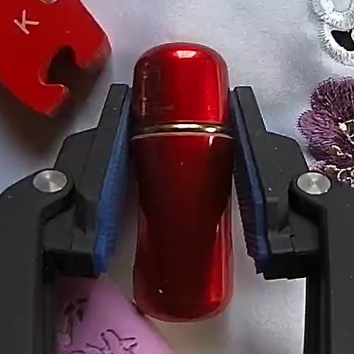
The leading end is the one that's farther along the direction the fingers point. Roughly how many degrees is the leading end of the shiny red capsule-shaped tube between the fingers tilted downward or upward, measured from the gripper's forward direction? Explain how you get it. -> Ends: upper 181,43; lower 186,322
Axis, lower to upper (right, down, forward): x=-0.01, y=-1.00, z=-0.01
Fingers: x=0.00, y=-0.64, z=0.77
Result: 50° upward
